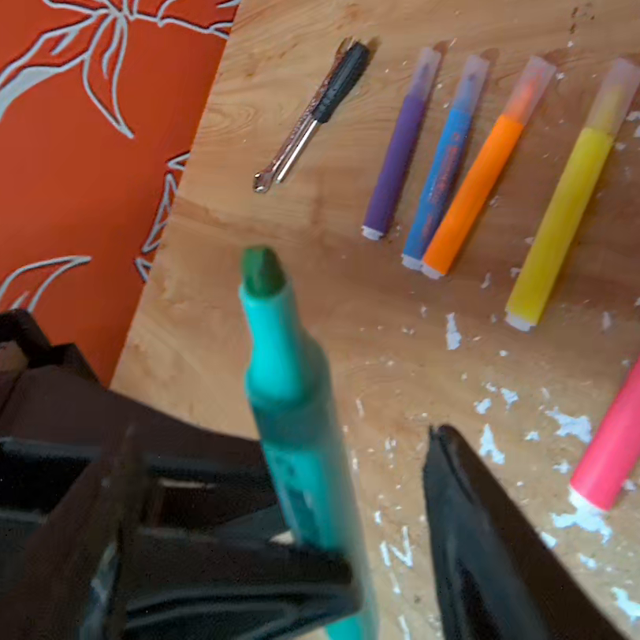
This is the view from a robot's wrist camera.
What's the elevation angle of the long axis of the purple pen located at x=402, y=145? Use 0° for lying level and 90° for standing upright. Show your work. Ends: upper x=433, y=48; lower x=371, y=240
Axis, lower to upper (right, down, forward): x=0.35, y=-0.93, z=-0.10
Up: x=-0.75, y=-0.19, z=-0.63
Result: 1 deg
